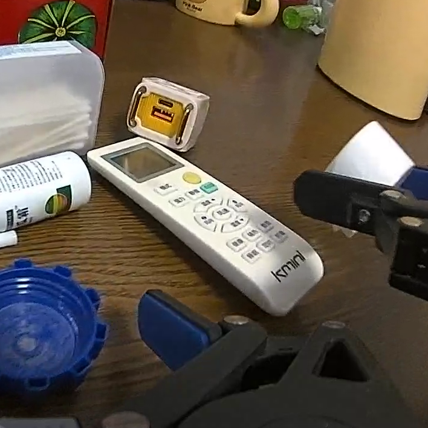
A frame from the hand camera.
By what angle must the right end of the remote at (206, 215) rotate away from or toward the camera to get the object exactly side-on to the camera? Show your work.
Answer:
Ends: right (310, 296); left (97, 138)
Axis, left to right (right, down, forward): [0.74, 0.52, -0.41]
Result: Turn it away from the camera by 28°.
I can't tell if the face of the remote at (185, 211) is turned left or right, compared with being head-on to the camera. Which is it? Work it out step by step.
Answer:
Normal (right, down, forward): [0.23, -0.79, -0.56]
Result: Right.
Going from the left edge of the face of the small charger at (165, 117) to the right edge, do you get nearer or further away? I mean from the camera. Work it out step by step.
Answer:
Normal (right, down, forward): [-0.16, 0.23, -0.96]
Result: Nearer.
